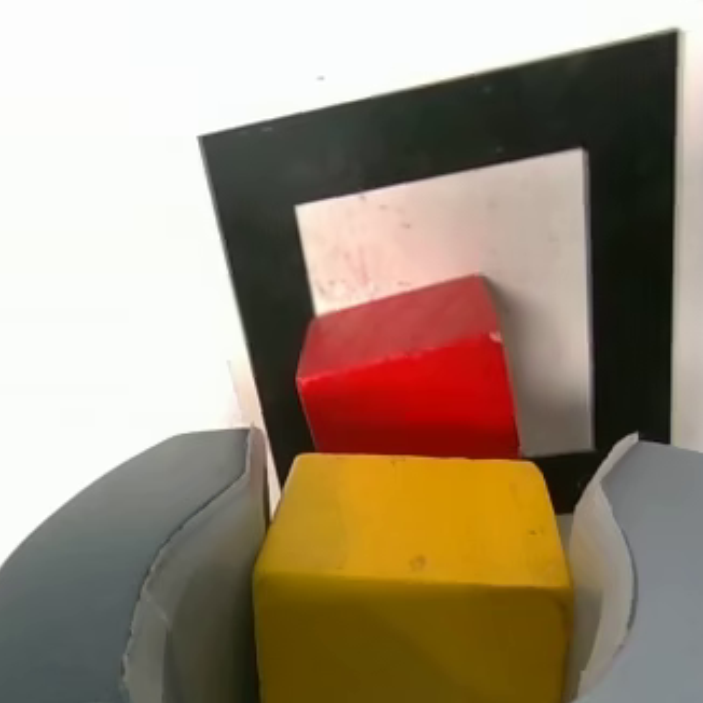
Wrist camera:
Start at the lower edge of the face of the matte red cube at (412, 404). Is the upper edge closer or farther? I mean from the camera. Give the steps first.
Normal (right, down, forward): [-0.07, 0.30, -0.95]
Result: closer
